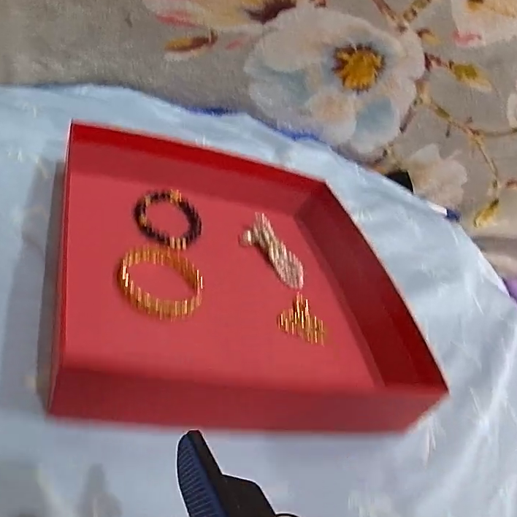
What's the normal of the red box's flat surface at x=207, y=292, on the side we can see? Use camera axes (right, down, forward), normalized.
(0.43, -0.73, -0.52)

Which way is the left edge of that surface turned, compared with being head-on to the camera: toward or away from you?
Toward.

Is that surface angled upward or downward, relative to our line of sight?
Up.

